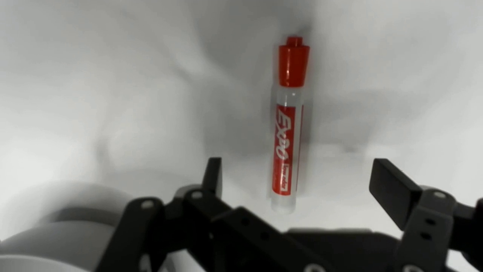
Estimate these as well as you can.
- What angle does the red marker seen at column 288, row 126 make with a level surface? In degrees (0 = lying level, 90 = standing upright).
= 6 deg.
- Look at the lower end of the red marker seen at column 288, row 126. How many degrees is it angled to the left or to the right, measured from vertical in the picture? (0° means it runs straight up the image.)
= Left by 5 deg.
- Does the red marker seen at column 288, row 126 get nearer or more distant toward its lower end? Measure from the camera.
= More distant.
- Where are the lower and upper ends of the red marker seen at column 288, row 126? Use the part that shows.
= column 280, row 212 and column 295, row 36
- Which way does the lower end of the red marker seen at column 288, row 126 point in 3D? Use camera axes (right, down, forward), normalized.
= (-0.03, 0.95, 0.32)
